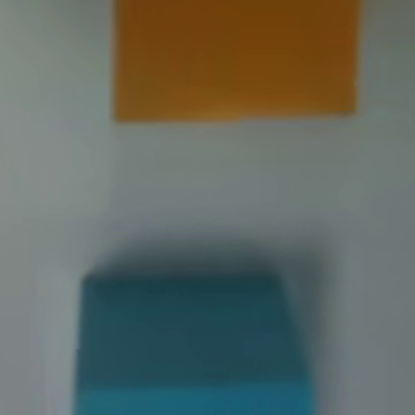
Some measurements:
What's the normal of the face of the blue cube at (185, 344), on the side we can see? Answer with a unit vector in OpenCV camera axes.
(0.02, -0.92, -0.40)
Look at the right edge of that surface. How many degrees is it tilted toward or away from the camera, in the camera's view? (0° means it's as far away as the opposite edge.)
1 degree away from the camera
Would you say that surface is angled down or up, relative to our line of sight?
up
